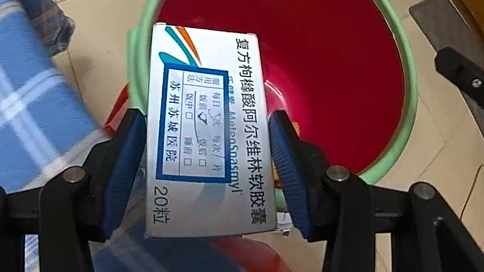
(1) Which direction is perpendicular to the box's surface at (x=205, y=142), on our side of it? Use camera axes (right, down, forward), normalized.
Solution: x=0.33, y=-0.29, z=-0.90
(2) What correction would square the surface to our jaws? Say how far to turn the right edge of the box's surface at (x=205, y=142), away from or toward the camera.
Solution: Turn it toward the camera by 13 deg.
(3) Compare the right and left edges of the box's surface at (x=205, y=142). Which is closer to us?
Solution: Left.
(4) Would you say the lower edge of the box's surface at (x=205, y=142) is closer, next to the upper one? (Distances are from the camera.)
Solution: Yes.
